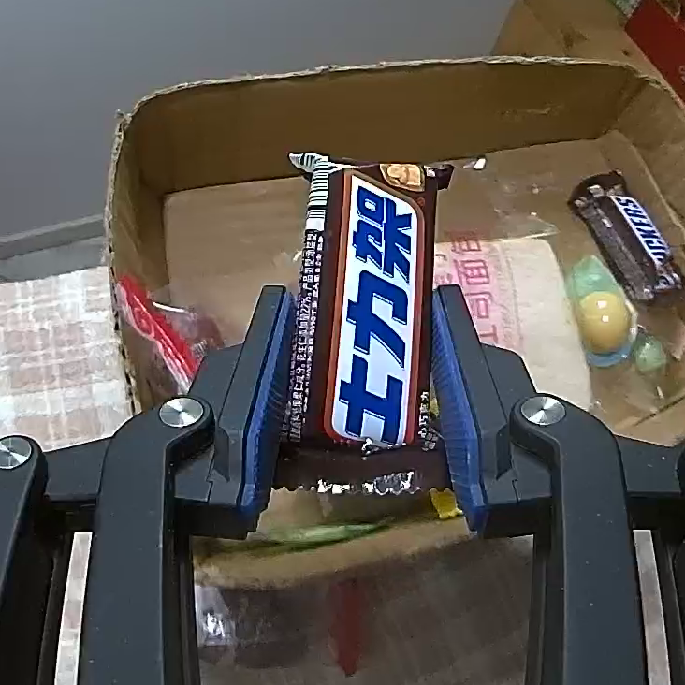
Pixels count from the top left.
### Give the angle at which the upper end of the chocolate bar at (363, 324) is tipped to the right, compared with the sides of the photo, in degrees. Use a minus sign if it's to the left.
1

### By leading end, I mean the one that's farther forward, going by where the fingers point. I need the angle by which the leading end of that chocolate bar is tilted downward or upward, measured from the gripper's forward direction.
Up by 44°

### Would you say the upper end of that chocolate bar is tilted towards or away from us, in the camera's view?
Away

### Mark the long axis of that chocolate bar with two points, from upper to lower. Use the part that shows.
(366, 156) and (360, 490)

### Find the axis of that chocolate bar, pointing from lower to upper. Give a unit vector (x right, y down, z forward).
x=0.03, y=-0.98, z=0.21

